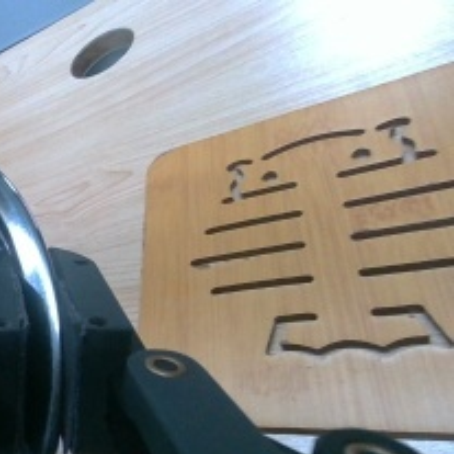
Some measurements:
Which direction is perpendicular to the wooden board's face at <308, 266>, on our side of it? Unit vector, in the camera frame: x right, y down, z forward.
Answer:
(-0.27, -0.58, -0.77)
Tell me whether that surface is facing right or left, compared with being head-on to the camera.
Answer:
Left
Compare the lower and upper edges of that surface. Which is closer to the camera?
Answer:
The lower edge
